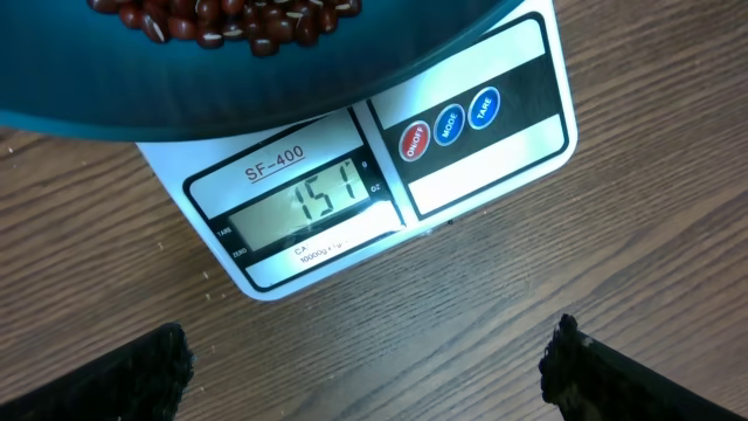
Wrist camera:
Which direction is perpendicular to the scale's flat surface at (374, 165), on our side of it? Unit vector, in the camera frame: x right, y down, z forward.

(0.15, 0.39, -0.91)

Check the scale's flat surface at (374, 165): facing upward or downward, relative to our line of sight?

Down.

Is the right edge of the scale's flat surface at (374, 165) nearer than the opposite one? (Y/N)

N

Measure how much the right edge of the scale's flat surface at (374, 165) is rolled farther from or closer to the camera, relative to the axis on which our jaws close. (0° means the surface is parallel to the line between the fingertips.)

9° farther.

